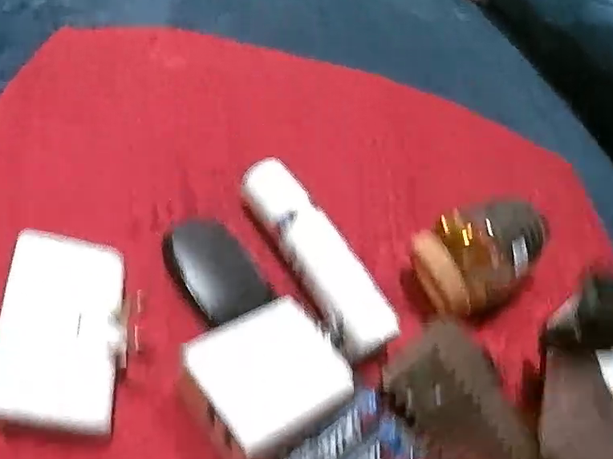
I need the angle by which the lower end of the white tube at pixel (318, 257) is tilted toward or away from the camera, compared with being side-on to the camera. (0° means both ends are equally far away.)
toward the camera by 21 degrees

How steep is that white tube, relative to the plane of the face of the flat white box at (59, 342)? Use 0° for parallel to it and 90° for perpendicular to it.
4 degrees

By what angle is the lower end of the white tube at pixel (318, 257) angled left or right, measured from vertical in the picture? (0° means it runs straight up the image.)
right by 35 degrees

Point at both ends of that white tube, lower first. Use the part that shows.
(381, 352) and (249, 167)

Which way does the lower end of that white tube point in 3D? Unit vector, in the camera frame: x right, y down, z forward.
(0.55, 0.74, -0.39)

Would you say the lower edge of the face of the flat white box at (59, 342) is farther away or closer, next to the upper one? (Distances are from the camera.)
closer

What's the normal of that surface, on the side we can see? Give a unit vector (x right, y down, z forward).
(0.51, -0.61, -0.60)

